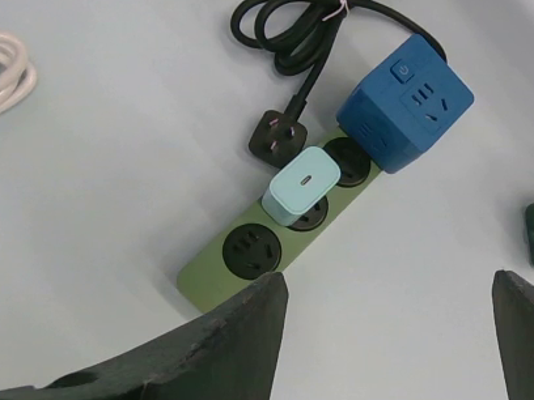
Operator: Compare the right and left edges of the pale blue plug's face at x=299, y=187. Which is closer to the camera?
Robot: left
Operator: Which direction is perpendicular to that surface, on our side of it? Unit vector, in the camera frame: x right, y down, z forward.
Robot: (0.10, -0.18, -0.98)
